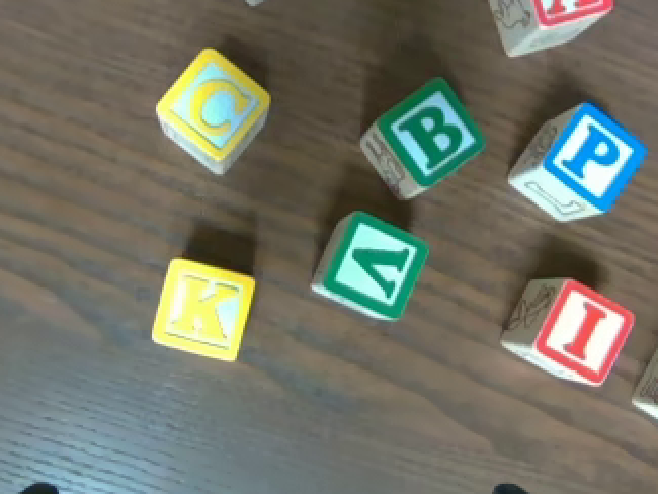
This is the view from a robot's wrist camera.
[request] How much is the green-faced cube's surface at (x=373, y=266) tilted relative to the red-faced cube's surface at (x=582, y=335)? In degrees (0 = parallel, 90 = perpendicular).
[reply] 0 deg
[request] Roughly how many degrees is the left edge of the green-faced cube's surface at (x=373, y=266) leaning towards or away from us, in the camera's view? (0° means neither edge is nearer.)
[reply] 12 deg towards us
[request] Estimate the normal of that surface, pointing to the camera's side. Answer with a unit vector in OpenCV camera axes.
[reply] [0.14, -0.07, -0.99]
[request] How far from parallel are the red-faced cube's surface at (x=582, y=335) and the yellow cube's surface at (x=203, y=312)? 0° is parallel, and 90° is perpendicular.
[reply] 1 deg
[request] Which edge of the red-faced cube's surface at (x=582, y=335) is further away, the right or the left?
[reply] The right edge
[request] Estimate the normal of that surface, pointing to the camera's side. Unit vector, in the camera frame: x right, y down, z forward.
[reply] [0.14, -0.07, -0.99]
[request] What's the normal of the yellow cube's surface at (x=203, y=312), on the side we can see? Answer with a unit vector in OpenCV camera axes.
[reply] [0.15, -0.04, -0.99]
